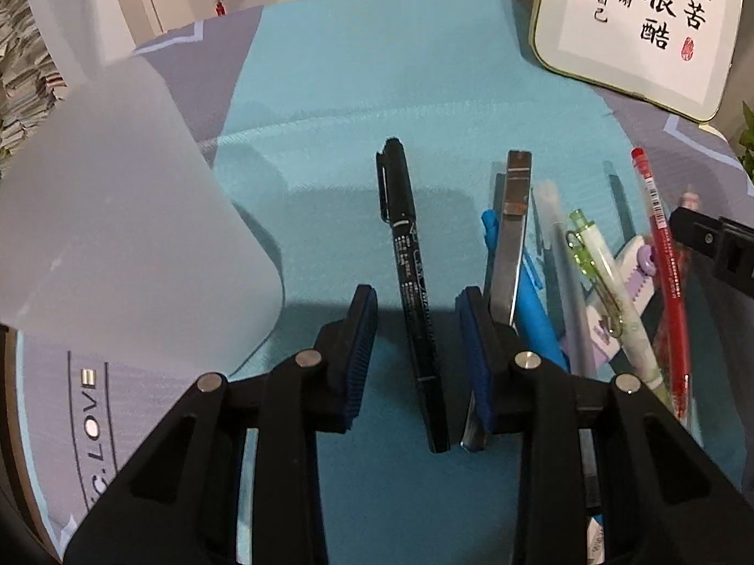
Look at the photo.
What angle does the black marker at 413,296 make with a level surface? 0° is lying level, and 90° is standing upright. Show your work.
Ends: lower 440,452; upper 389,138
Axis, upper to lower (right, down, forward): (0.11, 0.95, -0.29)
Up: (-0.05, -0.32, -0.95)
Result: 2 deg
